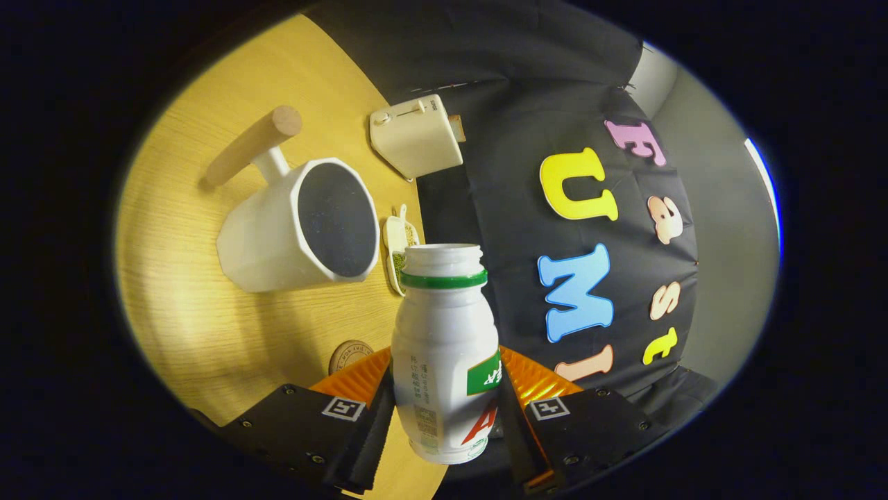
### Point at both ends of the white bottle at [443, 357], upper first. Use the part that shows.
[445, 244] and [443, 464]

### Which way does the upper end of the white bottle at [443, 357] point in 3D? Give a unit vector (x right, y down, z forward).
x=0.02, y=-1.00, z=0.09

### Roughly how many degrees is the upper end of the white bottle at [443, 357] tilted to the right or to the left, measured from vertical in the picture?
1° right

